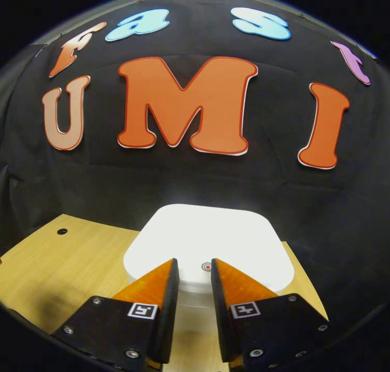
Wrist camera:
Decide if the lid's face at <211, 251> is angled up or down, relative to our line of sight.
Up.
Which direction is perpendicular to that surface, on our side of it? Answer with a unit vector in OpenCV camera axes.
x=0.05, y=-0.94, z=-0.33
